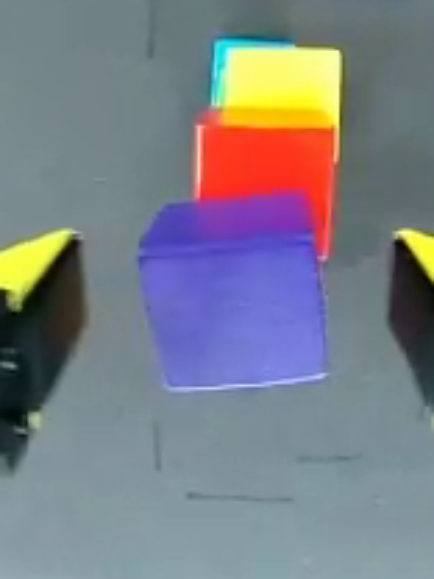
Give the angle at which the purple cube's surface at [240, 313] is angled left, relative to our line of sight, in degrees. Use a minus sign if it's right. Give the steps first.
Normal (right, down, forward): x=-0.07, y=0.51, z=-0.86
Result: 2
